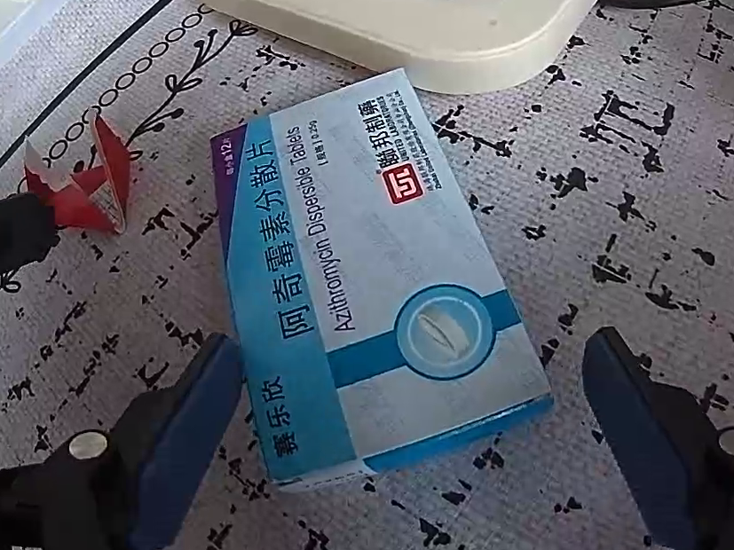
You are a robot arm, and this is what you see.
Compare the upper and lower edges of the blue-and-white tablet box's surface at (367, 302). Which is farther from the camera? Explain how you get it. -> Normal (right, down, forward): x=-0.21, y=-0.41, z=-0.89
Result: upper
